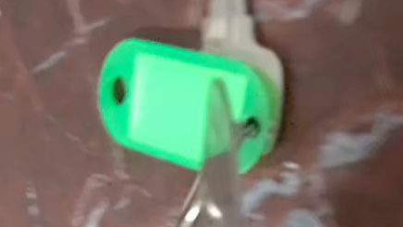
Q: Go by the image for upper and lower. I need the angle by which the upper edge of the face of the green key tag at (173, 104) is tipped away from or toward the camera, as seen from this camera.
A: away from the camera by 2°
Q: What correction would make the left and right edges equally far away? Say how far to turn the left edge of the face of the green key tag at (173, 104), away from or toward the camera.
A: turn it toward the camera by 34°
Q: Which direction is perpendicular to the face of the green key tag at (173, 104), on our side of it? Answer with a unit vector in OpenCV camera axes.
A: x=-0.53, y=-0.02, z=-0.85
